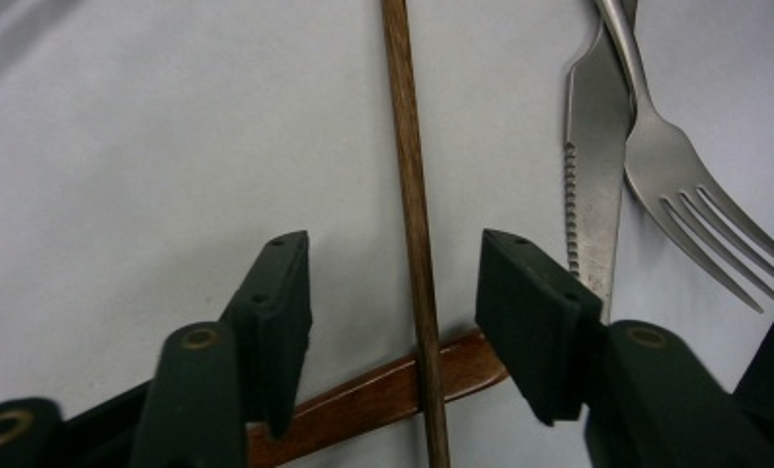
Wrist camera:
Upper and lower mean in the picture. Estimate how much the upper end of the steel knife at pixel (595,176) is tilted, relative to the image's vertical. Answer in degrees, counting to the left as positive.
-2
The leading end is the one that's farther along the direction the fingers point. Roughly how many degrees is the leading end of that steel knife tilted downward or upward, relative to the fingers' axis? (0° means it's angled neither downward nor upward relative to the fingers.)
upward by 67 degrees
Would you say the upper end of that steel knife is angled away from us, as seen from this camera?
yep
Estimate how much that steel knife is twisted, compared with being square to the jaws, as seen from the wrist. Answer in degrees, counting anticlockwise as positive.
-5
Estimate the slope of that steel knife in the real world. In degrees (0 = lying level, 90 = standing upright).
2 degrees
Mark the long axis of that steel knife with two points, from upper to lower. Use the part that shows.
(600,20) and (589,320)
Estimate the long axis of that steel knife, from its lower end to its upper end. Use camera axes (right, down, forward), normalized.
x=0.08, y=-0.99, z=0.10
